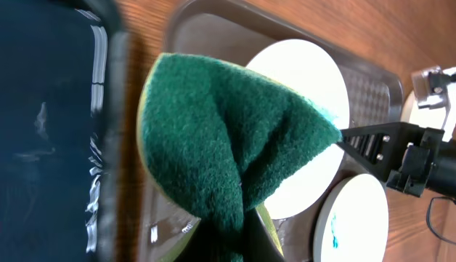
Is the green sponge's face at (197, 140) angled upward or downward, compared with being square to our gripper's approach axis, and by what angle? up by 35°
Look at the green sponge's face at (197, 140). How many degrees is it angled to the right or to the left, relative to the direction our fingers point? right by 6°
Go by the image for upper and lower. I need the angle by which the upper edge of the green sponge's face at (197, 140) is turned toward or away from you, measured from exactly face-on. away by 7°
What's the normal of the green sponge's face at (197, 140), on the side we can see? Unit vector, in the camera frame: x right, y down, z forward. [0.07, -0.16, -0.98]
